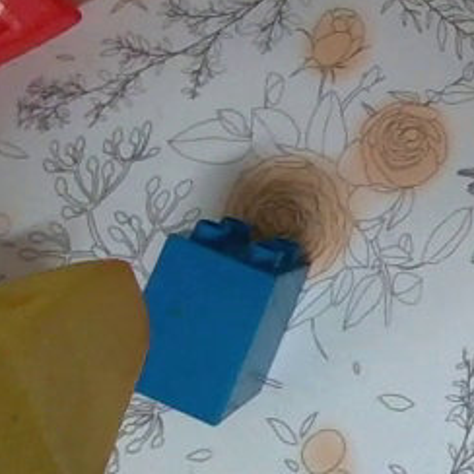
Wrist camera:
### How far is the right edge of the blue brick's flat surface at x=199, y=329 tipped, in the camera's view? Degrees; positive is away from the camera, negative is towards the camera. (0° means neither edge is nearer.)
-22

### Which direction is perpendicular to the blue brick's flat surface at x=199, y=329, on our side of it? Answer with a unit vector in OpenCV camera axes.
(-0.34, 0.06, -0.94)

